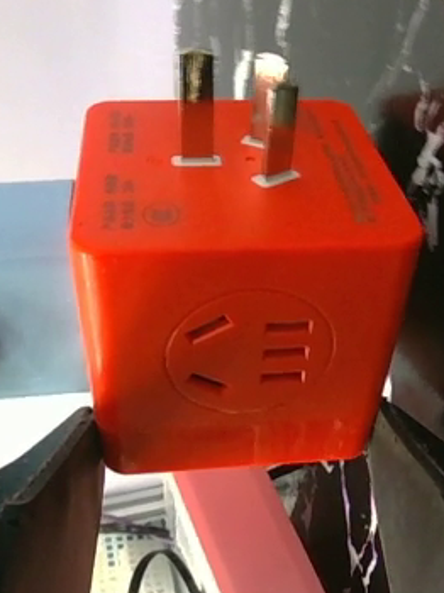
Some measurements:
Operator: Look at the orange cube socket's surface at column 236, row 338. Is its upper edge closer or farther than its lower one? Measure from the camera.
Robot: Closer.
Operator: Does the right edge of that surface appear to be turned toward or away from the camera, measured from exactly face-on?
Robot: Away.
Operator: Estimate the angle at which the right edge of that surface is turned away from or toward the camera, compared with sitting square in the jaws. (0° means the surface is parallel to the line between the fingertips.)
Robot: Away by 7 degrees.
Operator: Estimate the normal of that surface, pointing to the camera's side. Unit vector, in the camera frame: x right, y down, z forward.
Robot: [0.10, 0.59, -0.80]
